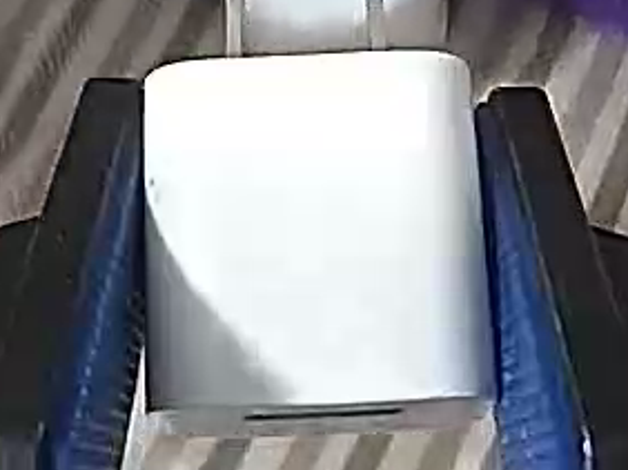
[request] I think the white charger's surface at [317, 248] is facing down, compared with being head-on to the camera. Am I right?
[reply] Nope.
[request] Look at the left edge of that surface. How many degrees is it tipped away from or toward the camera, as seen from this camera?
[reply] 5 degrees away.
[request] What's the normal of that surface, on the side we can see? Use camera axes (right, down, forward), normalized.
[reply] x=-0.09, y=-0.16, z=-0.98
